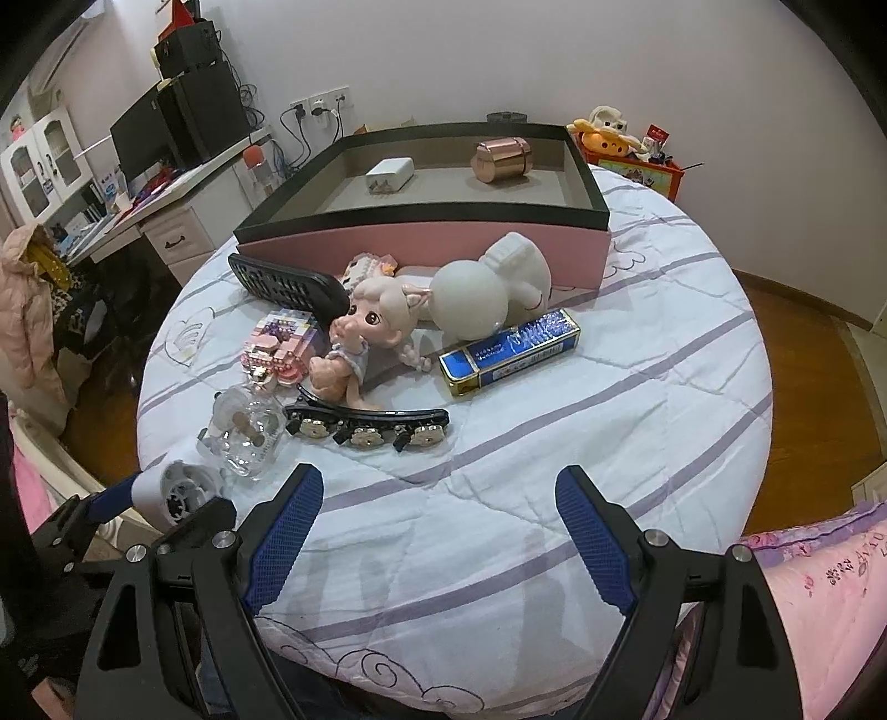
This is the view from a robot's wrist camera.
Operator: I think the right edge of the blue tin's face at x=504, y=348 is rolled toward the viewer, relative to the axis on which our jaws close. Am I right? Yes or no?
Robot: yes
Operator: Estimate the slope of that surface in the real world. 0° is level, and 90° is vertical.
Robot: 4°
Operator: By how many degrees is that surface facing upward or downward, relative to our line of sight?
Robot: 36° up
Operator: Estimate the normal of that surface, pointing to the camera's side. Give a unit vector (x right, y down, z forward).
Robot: (-0.12, -0.56, -0.82)
